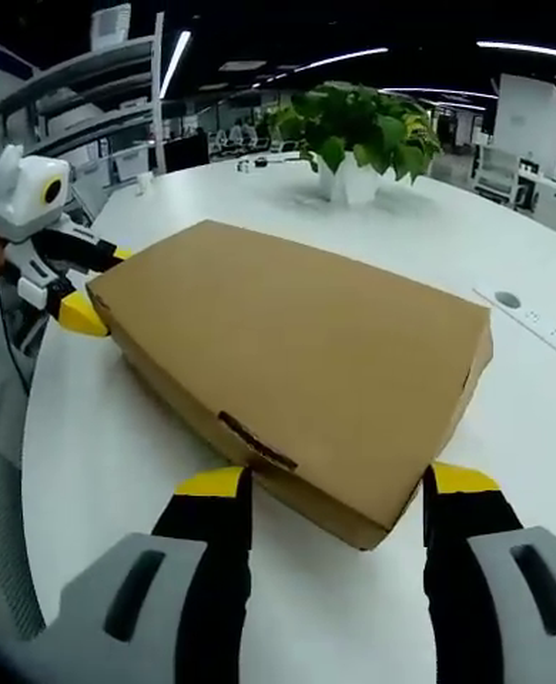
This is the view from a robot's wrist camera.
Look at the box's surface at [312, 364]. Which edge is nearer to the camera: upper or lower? lower
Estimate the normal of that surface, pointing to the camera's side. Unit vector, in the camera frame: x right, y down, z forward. x=-0.12, y=-0.73, z=-0.68
